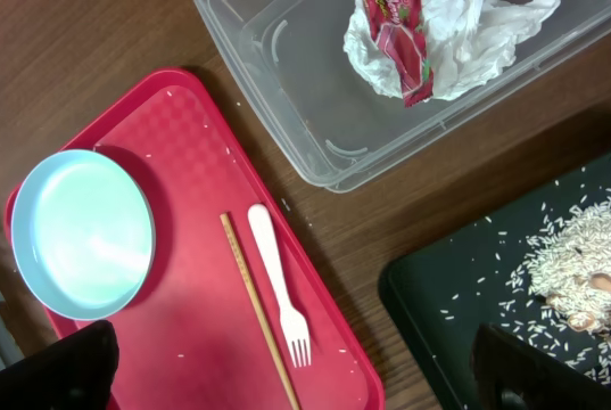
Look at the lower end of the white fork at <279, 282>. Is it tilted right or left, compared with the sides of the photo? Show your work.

Ends: lower <305, 366>; upper <255, 204>
Result: Right

